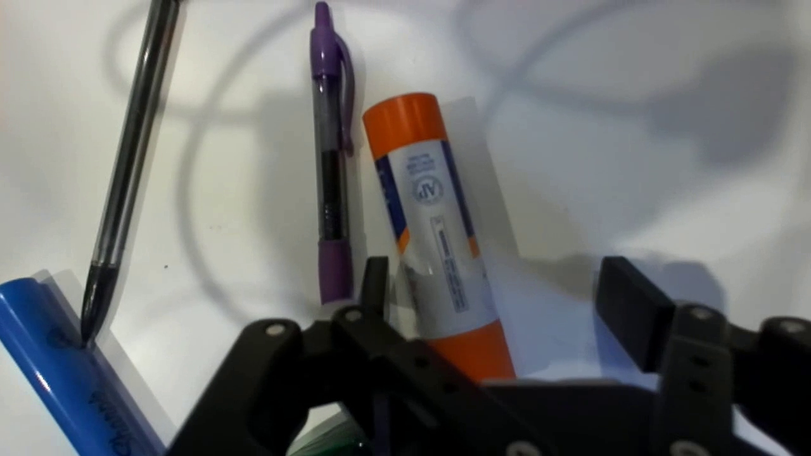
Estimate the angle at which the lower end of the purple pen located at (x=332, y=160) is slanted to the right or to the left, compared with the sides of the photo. 1° right
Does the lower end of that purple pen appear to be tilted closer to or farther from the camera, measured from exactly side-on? Closer
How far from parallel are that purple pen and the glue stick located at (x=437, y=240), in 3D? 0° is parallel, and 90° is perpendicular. 14°
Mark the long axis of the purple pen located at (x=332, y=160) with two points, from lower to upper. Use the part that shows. (x=334, y=303) and (x=331, y=2)
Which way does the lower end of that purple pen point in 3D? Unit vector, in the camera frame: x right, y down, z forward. x=0.02, y=1.00, z=-0.09
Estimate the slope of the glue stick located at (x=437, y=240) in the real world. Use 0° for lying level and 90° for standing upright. 1°
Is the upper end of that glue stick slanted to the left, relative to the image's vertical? Yes
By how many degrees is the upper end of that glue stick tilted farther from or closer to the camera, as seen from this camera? 2° farther
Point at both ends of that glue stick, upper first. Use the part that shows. (x=397, y=96) and (x=477, y=387)
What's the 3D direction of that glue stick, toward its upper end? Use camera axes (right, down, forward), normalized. x=-0.26, y=-0.96, z=0.07
